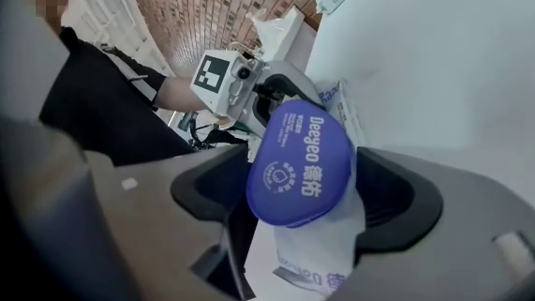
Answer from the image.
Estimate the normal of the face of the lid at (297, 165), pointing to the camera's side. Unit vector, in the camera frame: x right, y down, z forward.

(-0.20, -0.33, -0.92)

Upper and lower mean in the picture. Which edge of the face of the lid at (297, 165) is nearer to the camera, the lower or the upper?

lower

